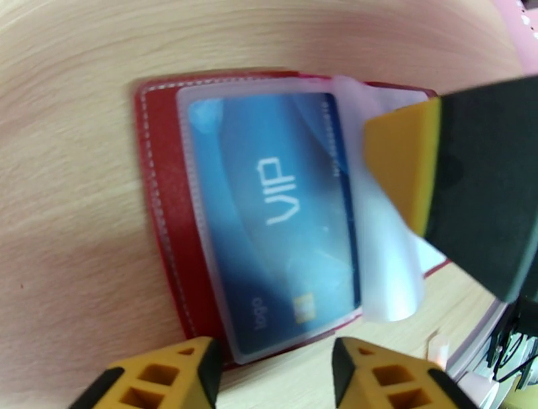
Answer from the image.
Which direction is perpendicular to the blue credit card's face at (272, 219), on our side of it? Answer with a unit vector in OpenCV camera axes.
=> x=0.36, y=0.05, z=-0.93
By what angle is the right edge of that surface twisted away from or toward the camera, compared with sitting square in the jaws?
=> Away from the camera by 21 degrees
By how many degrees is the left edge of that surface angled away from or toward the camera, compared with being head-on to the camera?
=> Toward the camera by 22 degrees
